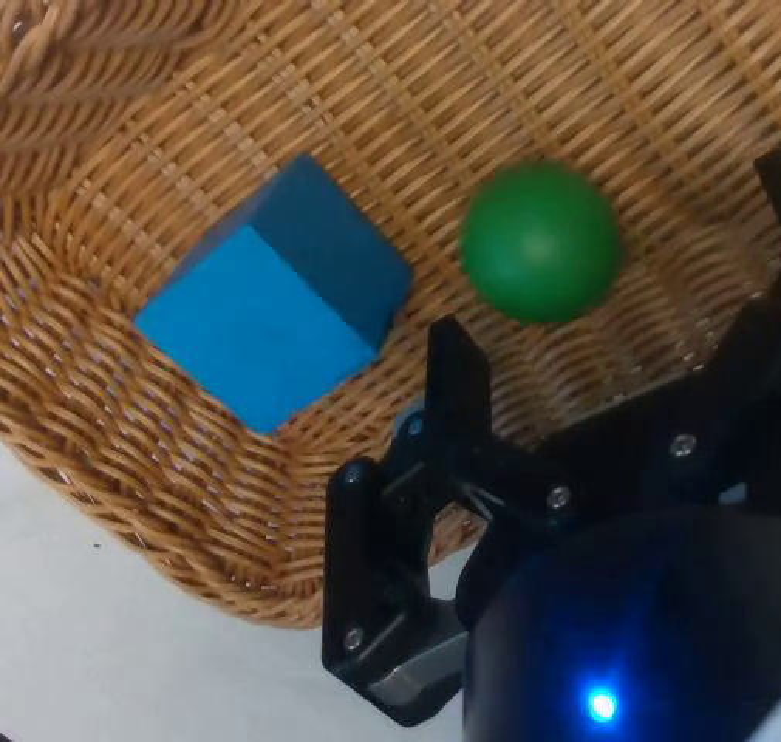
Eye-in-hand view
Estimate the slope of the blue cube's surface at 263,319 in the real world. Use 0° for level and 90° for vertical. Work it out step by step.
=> Normal (right, down, forward): x=-0.21, y=0.54, z=-0.81
Up: x=-0.22, y=0.59, z=-0.78
Result: 4°
